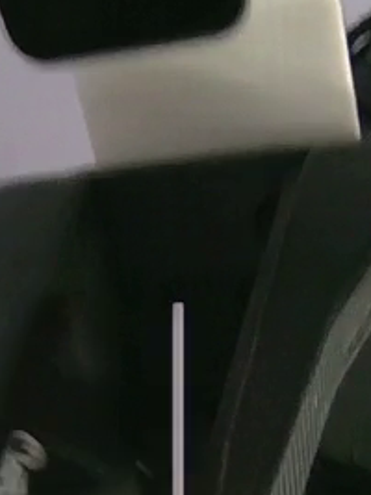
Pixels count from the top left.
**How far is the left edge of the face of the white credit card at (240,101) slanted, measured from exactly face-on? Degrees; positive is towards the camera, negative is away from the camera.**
-6

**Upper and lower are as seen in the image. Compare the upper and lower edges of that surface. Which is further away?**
The lower edge.

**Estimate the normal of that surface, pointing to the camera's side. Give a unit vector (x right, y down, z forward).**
[-0.14, 0.52, -0.84]

